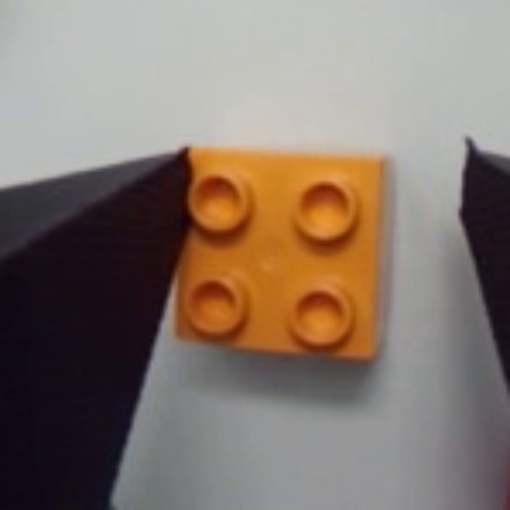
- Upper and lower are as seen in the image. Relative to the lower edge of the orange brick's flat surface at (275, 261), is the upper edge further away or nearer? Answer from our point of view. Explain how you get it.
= Normal (right, down, forward): [-0.15, 0.13, -0.98]
Result: nearer
